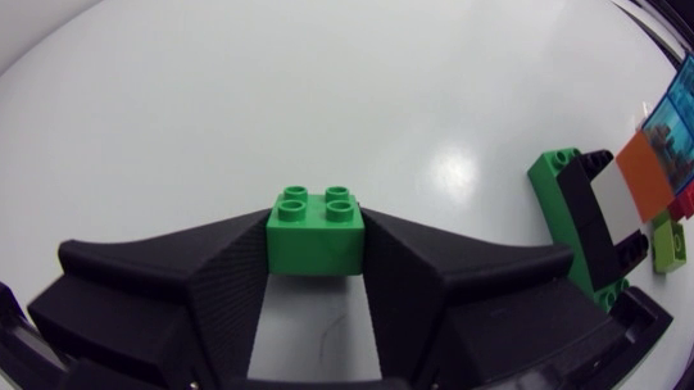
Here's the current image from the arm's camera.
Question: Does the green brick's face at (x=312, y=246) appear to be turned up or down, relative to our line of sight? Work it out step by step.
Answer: Normal (right, down, forward): x=0.07, y=0.37, z=-0.93
Result: down

